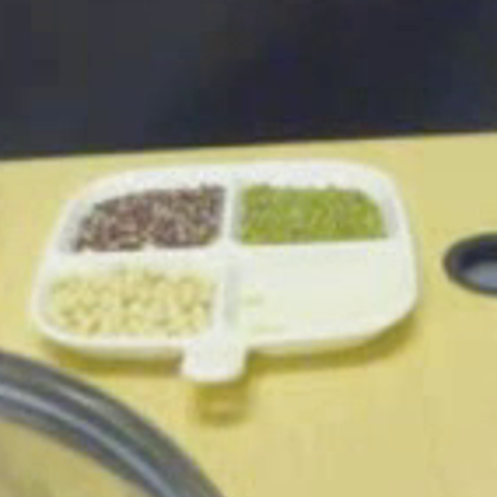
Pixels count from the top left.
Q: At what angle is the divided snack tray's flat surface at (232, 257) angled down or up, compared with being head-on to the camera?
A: Up by 58°.
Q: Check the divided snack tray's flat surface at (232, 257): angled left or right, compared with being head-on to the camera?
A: Left.
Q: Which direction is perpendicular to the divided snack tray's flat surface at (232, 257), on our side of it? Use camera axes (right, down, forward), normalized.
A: [-0.08, -0.85, -0.52]
